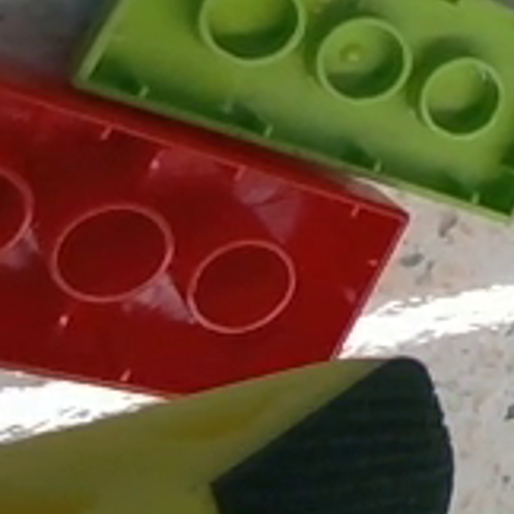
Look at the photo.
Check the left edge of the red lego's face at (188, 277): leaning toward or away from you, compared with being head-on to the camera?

Toward

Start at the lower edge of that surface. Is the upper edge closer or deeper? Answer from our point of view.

Closer

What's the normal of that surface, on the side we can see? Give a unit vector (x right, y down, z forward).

x=0.19, y=0.26, z=-0.95

